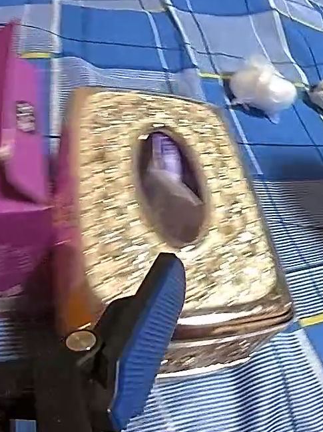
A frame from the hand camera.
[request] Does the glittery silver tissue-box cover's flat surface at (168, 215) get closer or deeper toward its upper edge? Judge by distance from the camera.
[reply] deeper
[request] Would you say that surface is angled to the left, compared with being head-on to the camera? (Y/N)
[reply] N
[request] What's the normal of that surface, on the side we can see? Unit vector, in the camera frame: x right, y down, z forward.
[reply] [0.24, -0.57, -0.78]
